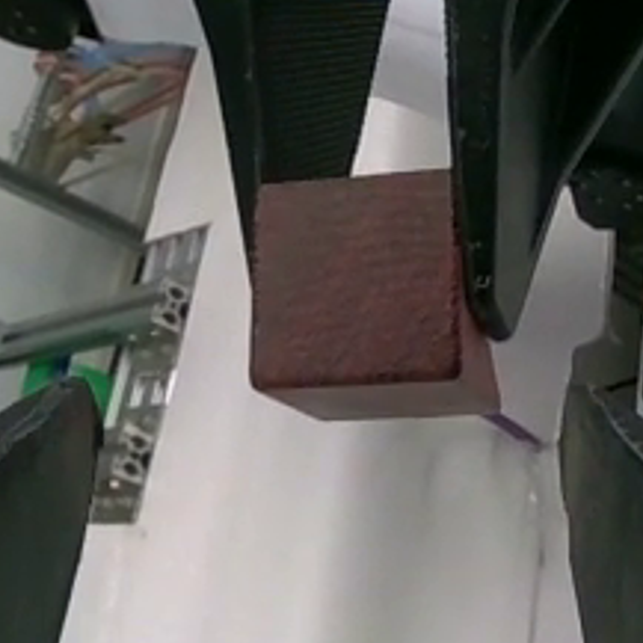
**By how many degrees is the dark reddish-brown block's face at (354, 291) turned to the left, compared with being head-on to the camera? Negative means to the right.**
21

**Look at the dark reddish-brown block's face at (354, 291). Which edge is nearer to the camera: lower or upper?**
Lower

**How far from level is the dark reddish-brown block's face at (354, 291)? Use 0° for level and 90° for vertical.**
29°

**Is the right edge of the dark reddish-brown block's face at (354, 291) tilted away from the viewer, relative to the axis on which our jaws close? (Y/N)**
N

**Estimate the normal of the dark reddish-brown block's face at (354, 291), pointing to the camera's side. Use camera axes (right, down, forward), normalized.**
(-0.37, -0.23, -0.90)

